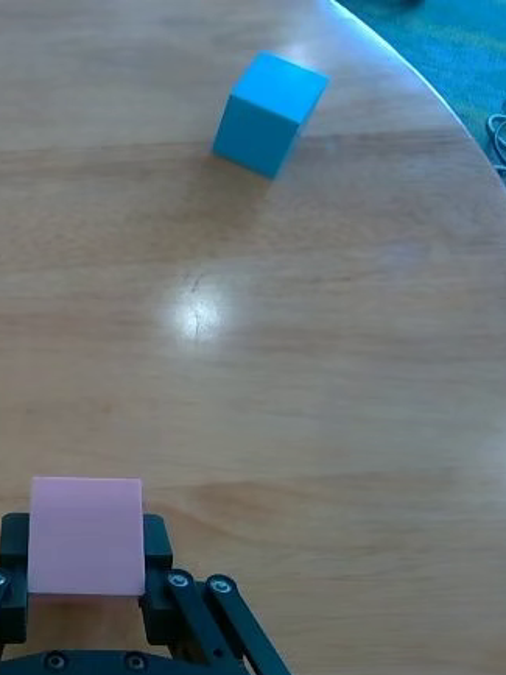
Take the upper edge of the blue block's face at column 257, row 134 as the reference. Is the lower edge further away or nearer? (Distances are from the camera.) Further away
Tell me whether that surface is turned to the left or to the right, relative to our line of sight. To the left
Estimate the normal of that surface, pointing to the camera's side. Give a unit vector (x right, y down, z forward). x=-0.38, y=0.74, z=-0.55
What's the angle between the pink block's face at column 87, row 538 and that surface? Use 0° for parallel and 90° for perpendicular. 86°
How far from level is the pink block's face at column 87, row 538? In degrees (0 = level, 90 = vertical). 5°
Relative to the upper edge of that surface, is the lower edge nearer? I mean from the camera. Yes
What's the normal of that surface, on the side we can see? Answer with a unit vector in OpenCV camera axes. x=0.26, y=-0.55, z=-0.79
